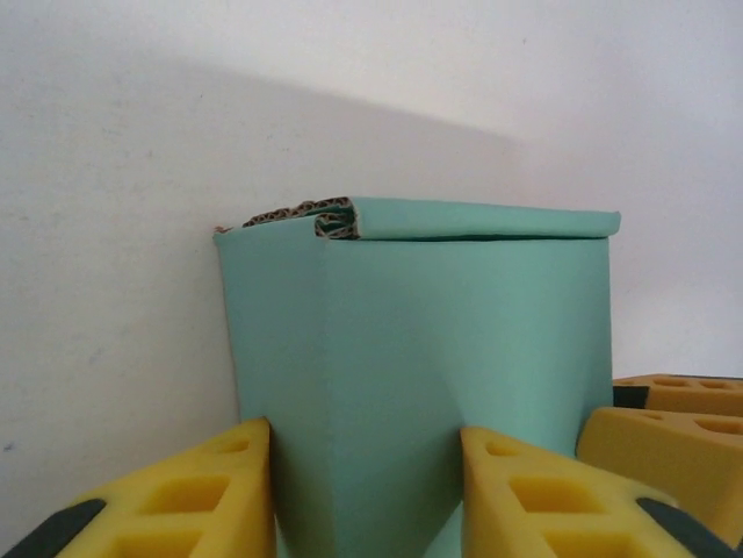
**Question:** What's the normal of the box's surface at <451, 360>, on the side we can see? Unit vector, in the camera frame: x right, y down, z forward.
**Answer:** (0.66, 0.03, -0.75)

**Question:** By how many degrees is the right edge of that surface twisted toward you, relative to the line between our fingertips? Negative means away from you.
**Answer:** -42

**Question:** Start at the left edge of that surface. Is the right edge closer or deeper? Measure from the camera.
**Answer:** Deeper

